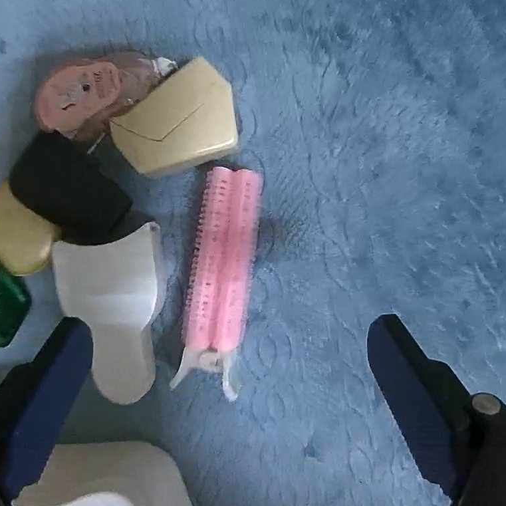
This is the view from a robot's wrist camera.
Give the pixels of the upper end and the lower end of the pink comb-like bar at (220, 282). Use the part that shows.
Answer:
(238, 168) and (202, 395)
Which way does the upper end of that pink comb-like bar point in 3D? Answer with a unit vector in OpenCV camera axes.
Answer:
[0.15, -0.99, 0.00]
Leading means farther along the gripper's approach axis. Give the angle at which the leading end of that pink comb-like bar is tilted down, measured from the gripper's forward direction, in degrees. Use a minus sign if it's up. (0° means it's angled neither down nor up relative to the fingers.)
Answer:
-70
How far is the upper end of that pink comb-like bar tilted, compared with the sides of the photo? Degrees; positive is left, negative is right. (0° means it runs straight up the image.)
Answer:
-9
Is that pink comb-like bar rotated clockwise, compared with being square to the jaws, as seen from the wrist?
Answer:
yes
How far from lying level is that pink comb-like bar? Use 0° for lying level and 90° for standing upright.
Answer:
0°
